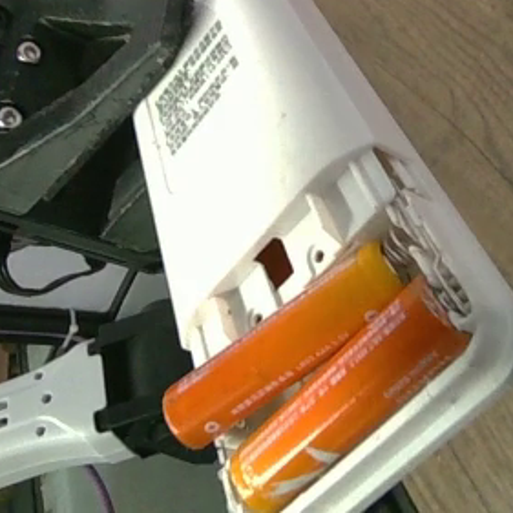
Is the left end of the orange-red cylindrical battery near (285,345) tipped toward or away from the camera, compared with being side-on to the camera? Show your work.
Ends: left (173,433); right (391,262)
Axis, right to left (right, down, forward): (-0.75, 0.60, 0.29)
Result: Away from the camera
